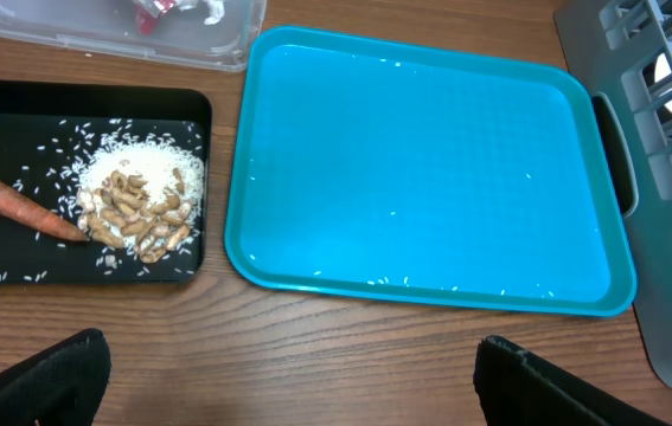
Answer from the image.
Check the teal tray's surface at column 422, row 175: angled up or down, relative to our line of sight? Up
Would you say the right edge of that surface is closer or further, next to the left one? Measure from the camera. Further
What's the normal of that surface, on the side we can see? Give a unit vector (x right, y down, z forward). [0.22, -0.35, -0.91]
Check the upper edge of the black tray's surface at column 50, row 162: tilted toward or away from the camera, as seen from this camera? Away from the camera
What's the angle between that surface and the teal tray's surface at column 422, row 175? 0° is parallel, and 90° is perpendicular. 1 deg
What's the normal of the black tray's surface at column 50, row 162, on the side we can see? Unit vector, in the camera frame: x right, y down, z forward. [0.22, -0.34, -0.92]
